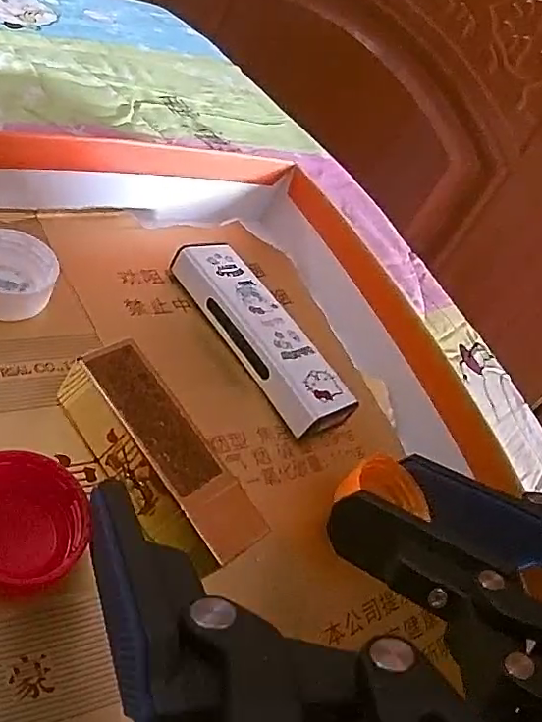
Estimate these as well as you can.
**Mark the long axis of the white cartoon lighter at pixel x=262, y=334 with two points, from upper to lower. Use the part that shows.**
x=186, y=243 and x=334, y=429

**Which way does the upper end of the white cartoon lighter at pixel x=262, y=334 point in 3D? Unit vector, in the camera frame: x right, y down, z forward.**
x=-0.59, y=-0.74, z=0.33

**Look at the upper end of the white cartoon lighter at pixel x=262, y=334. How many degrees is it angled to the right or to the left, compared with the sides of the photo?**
38 degrees left

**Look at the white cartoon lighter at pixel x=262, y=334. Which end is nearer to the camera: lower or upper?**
lower

